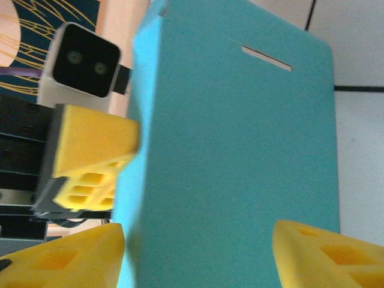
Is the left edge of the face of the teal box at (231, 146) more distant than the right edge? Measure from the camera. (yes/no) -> No
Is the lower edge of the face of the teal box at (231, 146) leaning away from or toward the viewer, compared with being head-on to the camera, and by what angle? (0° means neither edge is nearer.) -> 9 deg toward the viewer
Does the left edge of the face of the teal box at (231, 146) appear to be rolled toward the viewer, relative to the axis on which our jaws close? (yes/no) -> Yes
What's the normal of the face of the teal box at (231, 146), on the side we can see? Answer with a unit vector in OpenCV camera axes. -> x=0.50, y=-0.13, z=-0.86
